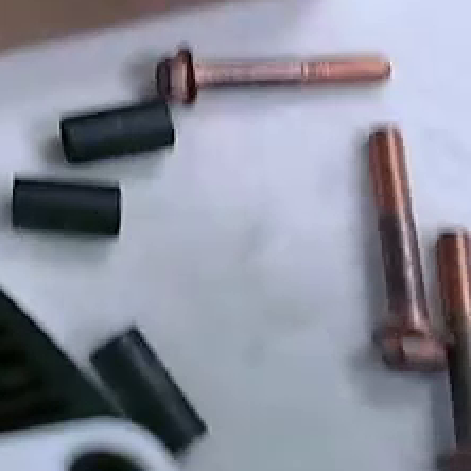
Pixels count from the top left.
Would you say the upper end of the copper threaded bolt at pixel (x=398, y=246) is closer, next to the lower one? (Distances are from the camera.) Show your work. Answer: Ends: upper (x=382, y=128); lower (x=414, y=370)
Axis, lower to upper (right, down, forward): x=0.00, y=-0.93, z=0.37
Result: No.
